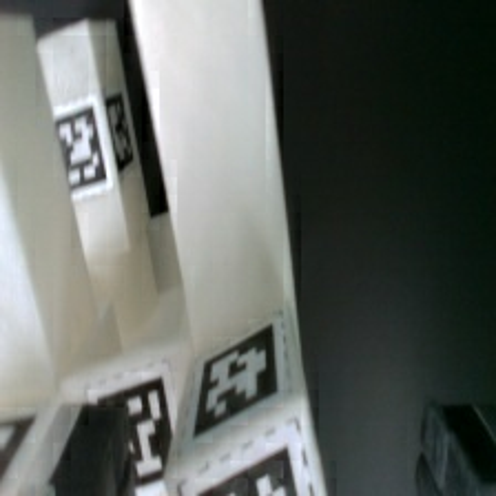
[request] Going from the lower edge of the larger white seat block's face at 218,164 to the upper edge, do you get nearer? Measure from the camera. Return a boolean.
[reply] True
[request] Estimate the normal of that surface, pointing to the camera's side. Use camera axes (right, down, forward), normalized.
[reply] x=-0.01, y=0.30, z=-0.96
